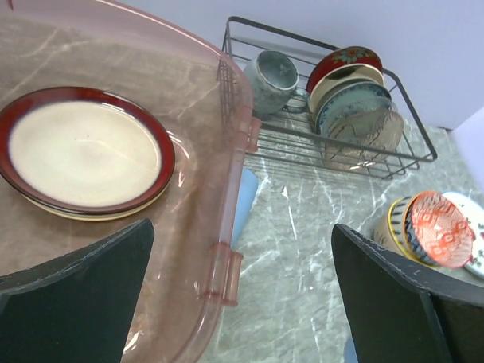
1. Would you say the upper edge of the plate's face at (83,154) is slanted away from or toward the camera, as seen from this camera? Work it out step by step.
Normal (right, down, forward): (0.40, -0.56, -0.72)
Result: away from the camera
